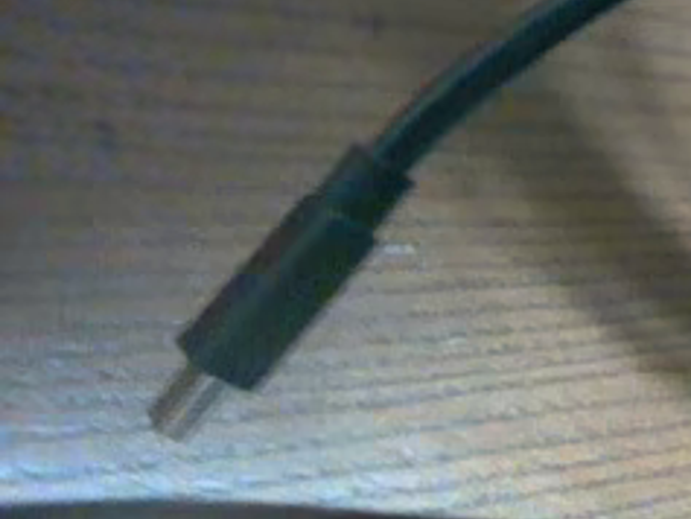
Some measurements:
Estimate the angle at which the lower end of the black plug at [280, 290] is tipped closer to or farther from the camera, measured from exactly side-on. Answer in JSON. {"direction": "closer", "degrees": 1}
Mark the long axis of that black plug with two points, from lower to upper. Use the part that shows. [160, 432] and [388, 161]
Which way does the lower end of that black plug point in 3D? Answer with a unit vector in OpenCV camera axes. (-0.58, 0.81, -0.07)
